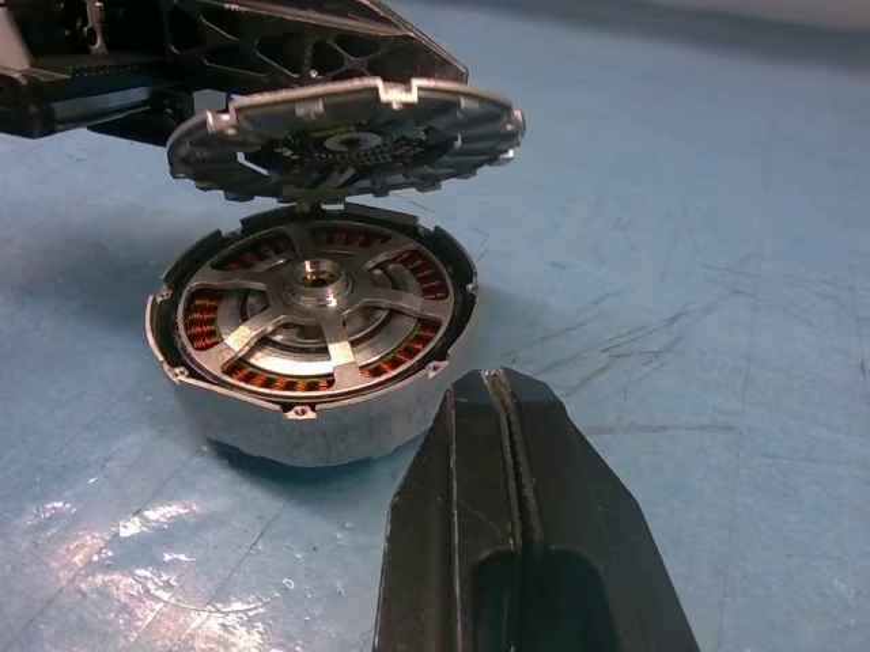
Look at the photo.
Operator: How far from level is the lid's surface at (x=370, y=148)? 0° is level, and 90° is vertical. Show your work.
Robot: Normal (right, down, forward): [0.10, 0.99, 0.05]
Up: [0.05, -0.72, -0.69]
Result: 42°
